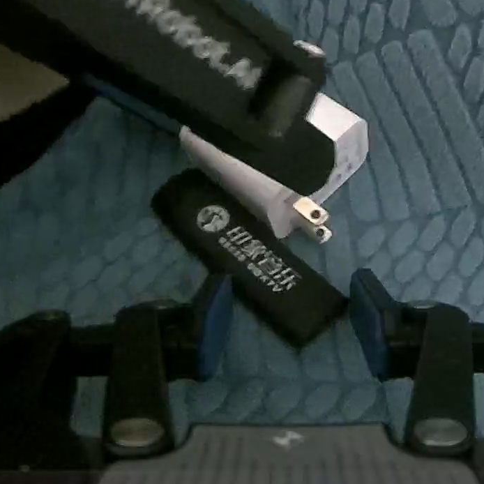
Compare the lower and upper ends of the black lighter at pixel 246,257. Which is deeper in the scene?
upper
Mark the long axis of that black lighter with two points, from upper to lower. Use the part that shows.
171,177 and 324,334
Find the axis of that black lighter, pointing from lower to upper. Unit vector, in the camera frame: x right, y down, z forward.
[-0.62, -0.63, 0.46]
